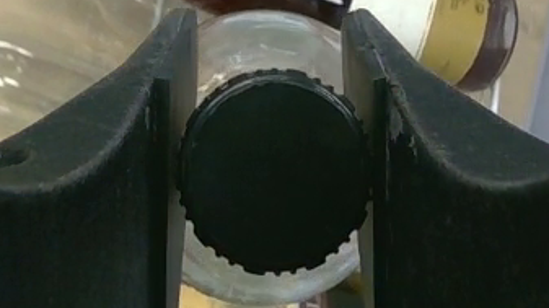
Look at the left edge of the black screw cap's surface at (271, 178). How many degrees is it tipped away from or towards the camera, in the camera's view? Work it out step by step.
Normal (right, down, forward): x=0.03, y=0.24, z=-0.97
Result: towards by 2 degrees
